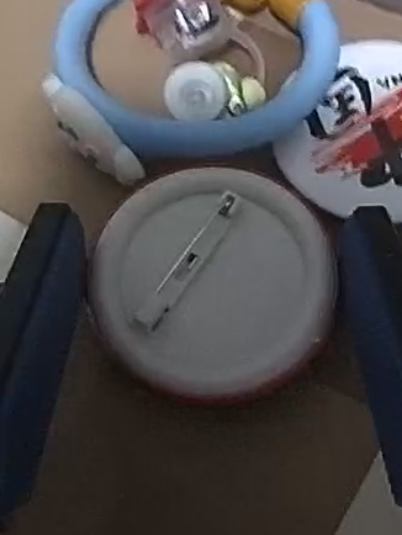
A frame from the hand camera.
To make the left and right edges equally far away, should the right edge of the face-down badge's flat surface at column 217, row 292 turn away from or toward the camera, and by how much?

Turn it away from the camera by 6°

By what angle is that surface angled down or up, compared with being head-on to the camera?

Up by 12°

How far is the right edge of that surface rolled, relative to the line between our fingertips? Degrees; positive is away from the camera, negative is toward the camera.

-6

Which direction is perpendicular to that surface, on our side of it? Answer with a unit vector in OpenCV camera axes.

(-0.12, -0.24, -0.96)

